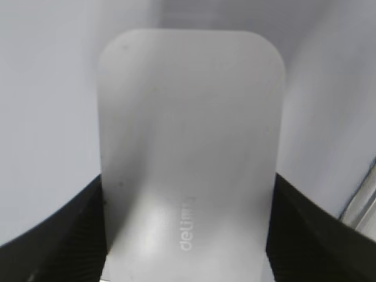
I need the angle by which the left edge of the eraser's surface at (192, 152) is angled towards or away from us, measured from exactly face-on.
0 degrees.
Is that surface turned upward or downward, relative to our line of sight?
Down.
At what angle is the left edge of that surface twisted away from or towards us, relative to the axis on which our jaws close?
2 degrees away.
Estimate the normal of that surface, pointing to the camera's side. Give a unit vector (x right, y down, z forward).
x=-0.02, y=0.26, z=-0.97
